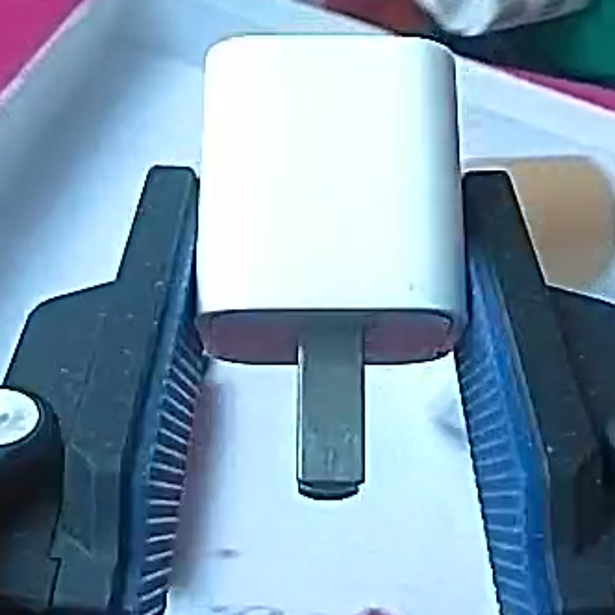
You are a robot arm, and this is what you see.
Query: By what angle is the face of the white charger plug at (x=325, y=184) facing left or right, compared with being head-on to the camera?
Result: 3° right.
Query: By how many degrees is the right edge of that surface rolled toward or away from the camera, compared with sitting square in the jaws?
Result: 2° away.
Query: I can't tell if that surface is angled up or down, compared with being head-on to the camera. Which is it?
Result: Up.
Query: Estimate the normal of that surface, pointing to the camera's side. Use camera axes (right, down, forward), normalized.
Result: [0.03, -0.38, -0.93]
